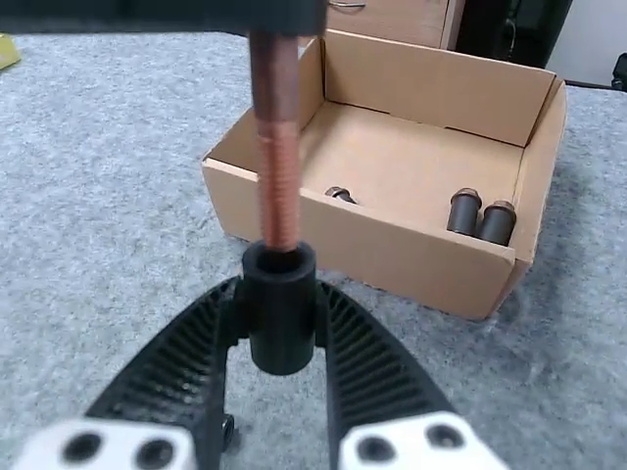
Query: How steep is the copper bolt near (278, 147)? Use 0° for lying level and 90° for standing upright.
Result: 75 degrees
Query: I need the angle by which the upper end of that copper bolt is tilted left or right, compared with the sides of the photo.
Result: 2 degrees left
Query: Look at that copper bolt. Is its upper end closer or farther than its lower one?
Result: closer
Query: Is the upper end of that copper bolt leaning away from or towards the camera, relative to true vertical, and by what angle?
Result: 12 degrees away
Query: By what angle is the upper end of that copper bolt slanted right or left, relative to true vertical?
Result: 9 degrees right
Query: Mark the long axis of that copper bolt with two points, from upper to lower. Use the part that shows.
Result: (275, 32) and (281, 251)
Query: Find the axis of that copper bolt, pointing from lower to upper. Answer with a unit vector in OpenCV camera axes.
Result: [0.02, -0.80, -0.60]
